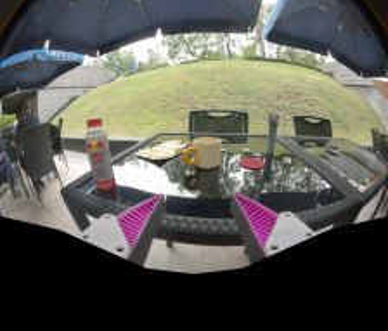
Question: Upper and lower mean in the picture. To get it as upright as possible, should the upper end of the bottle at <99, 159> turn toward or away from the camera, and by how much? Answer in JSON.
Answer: {"turn": "toward", "degrees": 2}

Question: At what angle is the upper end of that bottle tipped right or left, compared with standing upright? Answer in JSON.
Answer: {"direction": "none", "degrees": 0}

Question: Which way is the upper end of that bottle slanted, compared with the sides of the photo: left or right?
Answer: Left.

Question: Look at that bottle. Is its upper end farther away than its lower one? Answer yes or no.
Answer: No.

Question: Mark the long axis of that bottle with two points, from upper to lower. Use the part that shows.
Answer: <94, 118> and <110, 199>

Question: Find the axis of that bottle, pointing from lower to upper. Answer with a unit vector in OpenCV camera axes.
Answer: [-0.03, -0.93, -0.38]

